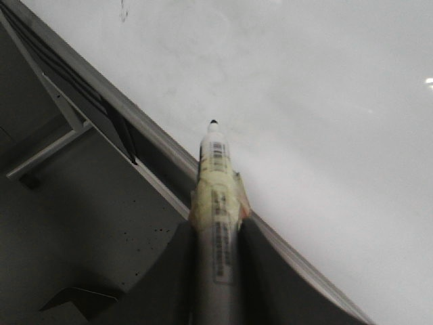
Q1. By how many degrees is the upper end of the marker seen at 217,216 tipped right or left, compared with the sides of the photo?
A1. Left by 2°.

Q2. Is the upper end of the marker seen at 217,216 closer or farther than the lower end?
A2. Farther.

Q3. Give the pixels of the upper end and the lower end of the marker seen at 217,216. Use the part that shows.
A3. 214,120 and 221,324

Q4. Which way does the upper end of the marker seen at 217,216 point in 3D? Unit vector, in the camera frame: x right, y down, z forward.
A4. (-0.02, -0.56, 0.83)

